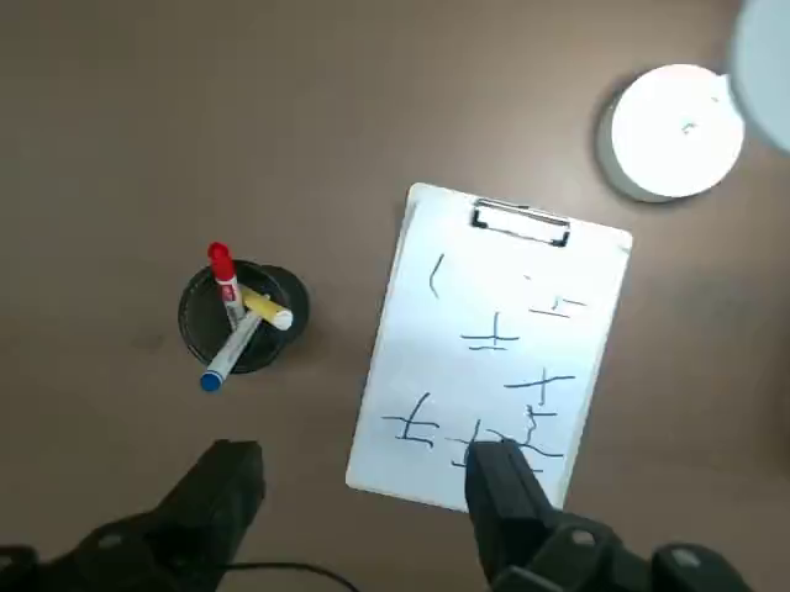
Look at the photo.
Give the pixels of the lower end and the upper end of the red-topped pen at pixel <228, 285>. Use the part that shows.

<240, 328> and <216, 242>

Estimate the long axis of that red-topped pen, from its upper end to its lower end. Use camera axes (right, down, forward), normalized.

x=-0.08, y=0.65, z=0.76

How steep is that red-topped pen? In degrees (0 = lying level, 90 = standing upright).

46°

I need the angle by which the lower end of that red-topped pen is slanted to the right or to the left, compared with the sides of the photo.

16° right

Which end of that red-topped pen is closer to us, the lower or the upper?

Upper

